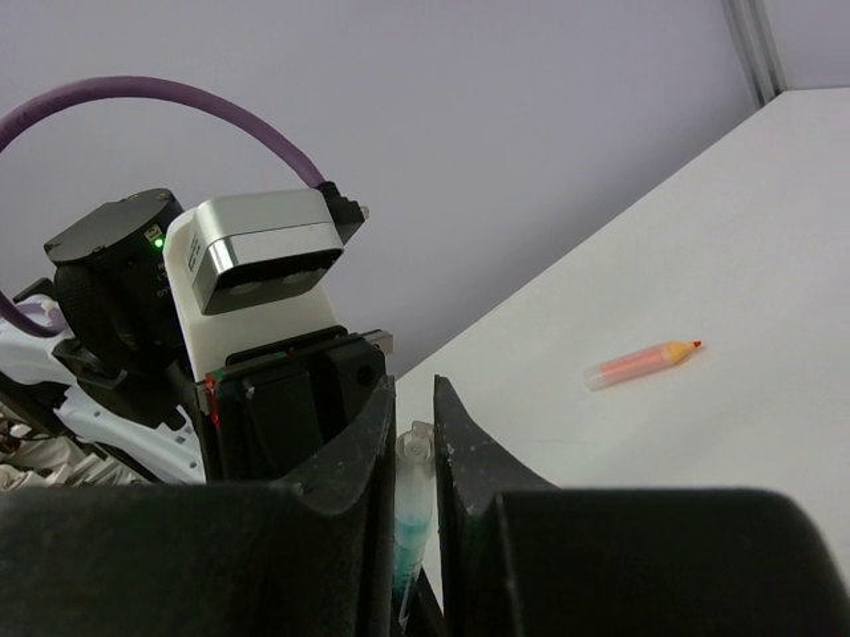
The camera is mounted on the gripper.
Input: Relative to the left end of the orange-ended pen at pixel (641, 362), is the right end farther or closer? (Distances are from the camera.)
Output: Closer
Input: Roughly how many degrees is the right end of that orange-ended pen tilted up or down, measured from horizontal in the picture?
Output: 18 degrees up
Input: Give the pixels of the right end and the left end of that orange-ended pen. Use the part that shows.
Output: (701, 343) and (584, 381)
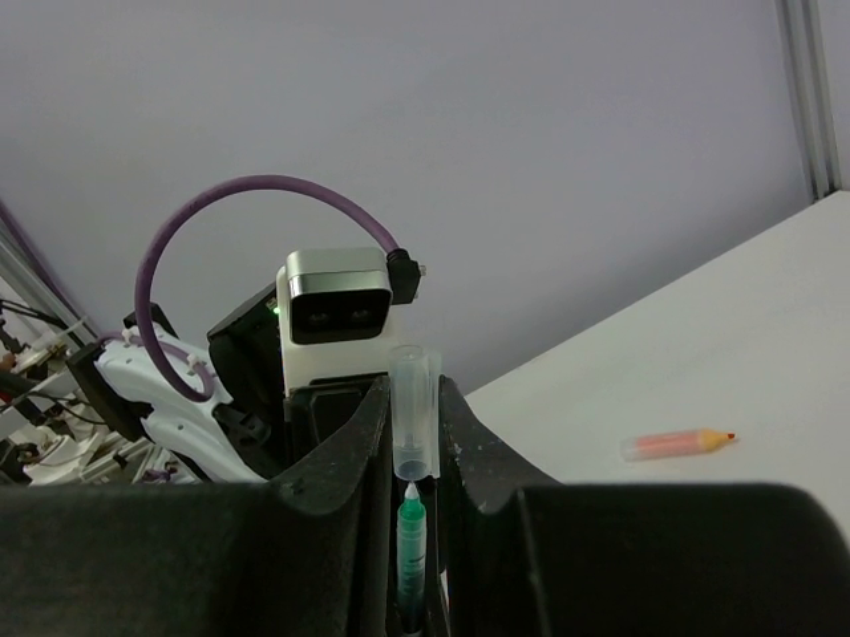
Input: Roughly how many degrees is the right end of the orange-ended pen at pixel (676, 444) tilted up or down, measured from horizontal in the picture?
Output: 7 degrees up
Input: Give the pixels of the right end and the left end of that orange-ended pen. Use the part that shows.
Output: (735, 437) and (621, 450)
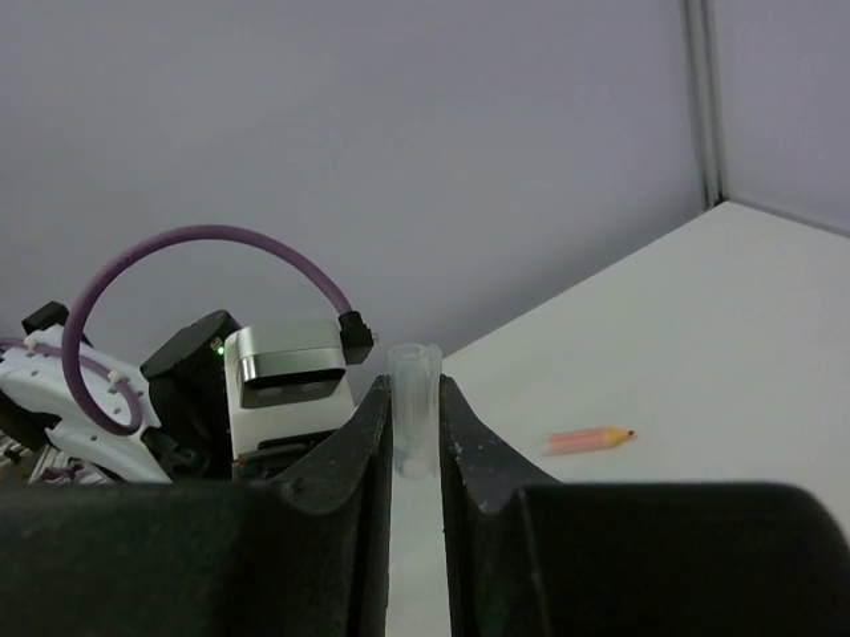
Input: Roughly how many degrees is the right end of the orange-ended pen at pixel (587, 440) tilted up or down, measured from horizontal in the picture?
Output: 8 degrees up
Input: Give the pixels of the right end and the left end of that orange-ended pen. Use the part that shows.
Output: (634, 433) and (542, 446)
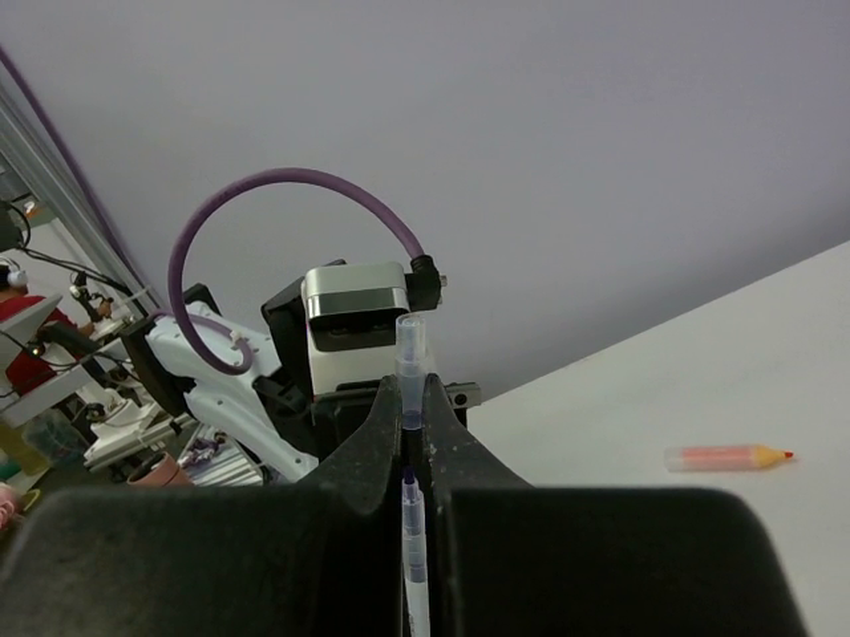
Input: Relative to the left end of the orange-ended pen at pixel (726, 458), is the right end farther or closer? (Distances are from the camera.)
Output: Closer
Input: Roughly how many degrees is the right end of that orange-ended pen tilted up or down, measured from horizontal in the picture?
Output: 3 degrees up
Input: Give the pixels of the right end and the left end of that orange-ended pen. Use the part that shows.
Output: (793, 454) and (665, 461)
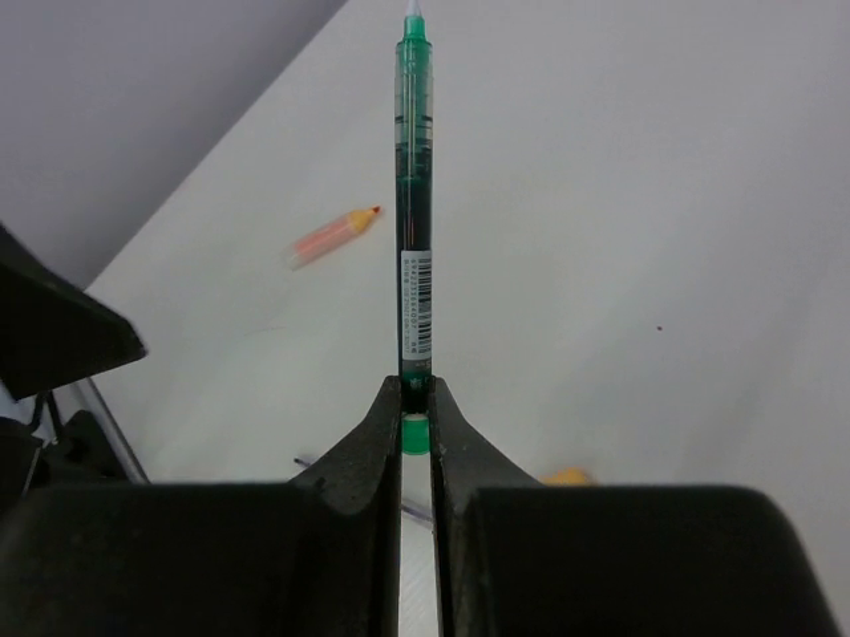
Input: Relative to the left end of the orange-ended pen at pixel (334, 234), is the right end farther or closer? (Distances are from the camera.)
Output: Closer
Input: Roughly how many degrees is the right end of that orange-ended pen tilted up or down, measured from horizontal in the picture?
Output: 29 degrees up
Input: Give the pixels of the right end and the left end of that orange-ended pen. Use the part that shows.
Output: (381, 208) and (287, 260)
